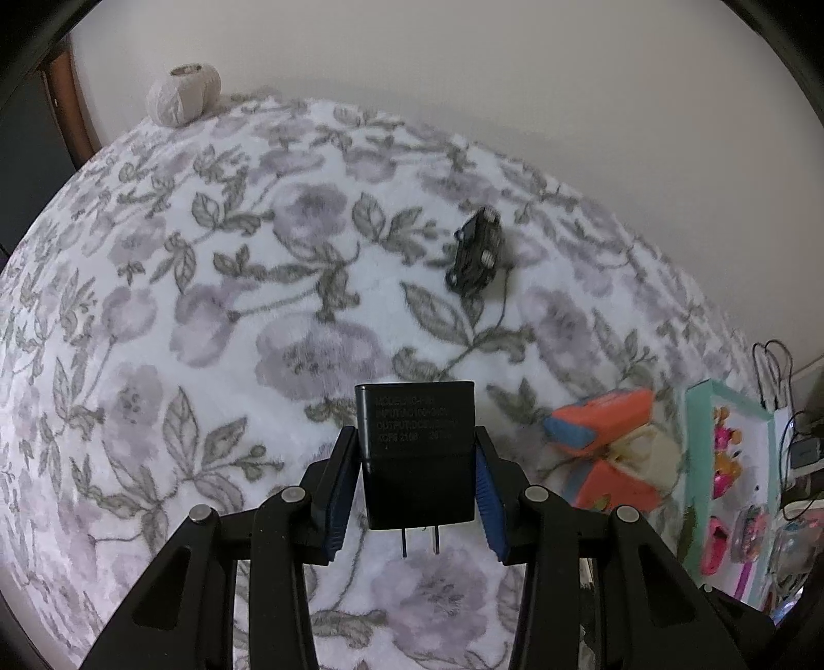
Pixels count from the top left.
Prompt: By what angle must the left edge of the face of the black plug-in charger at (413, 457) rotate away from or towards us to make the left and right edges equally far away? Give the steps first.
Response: Normal (right, down, forward): [0.10, -0.18, -0.98]
Result: turn it 6 degrees away from us

